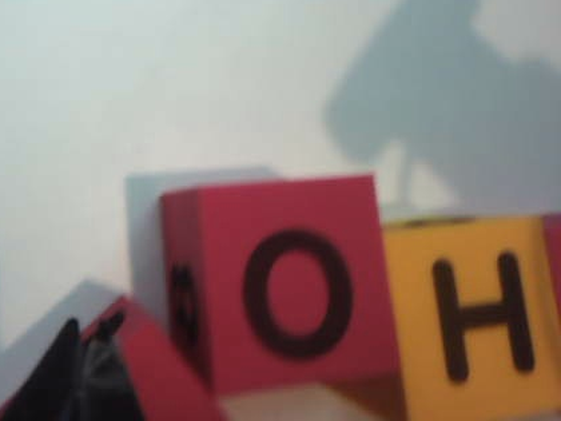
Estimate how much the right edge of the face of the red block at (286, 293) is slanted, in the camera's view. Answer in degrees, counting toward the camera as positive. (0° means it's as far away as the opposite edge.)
-22

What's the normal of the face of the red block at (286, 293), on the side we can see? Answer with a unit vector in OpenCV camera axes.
[0.36, -0.04, -0.93]

